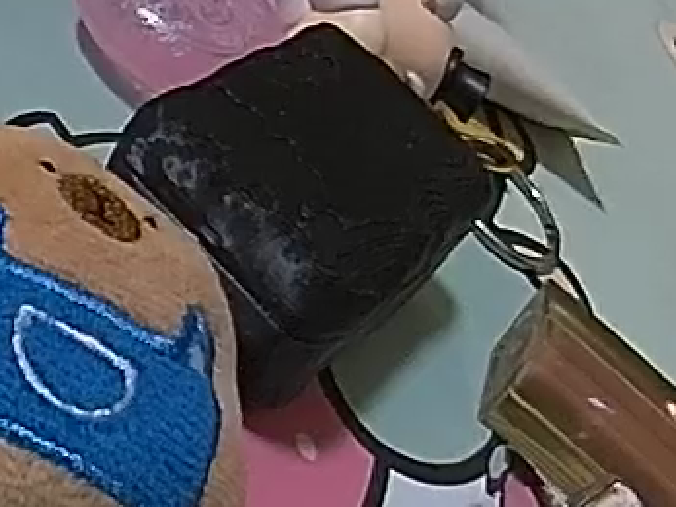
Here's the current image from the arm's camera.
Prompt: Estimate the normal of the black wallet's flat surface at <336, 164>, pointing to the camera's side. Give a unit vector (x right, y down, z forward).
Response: (0.52, -0.61, -0.59)

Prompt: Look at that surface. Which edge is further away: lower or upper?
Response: Upper.

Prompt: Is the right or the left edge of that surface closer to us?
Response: Left.

